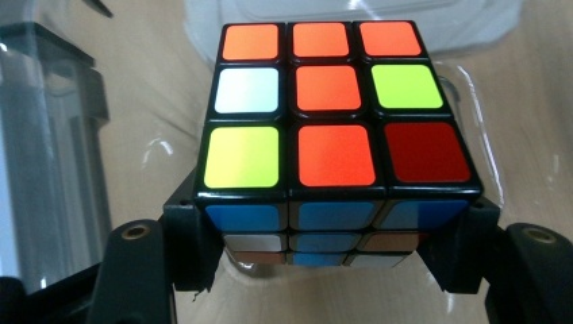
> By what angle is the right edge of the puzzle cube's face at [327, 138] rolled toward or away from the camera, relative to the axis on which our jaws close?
toward by 2 deg
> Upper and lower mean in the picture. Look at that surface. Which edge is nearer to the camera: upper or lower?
lower
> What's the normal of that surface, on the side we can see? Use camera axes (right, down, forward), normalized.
[-0.03, -0.48, -0.88]
